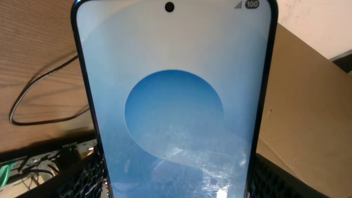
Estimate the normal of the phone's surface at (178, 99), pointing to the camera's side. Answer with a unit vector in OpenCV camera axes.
x=-0.05, y=0.34, z=-0.94
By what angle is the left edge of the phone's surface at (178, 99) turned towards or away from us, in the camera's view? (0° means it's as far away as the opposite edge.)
2° away.
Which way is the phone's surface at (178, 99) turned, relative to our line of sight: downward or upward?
Down.
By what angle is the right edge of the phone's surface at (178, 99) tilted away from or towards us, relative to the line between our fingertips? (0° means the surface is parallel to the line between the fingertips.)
2° towards.
